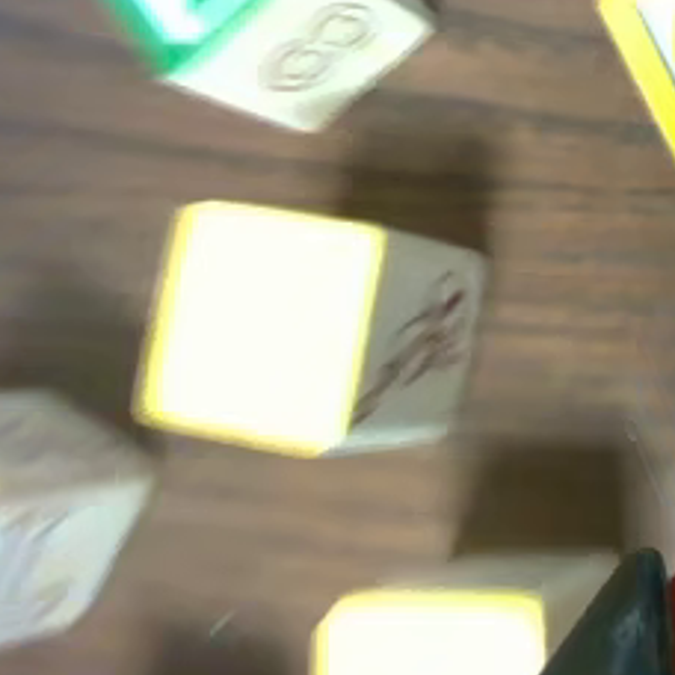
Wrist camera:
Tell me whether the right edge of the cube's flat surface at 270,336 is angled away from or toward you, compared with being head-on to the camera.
toward

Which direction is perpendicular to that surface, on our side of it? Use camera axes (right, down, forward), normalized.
x=-0.58, y=-0.04, z=-0.82

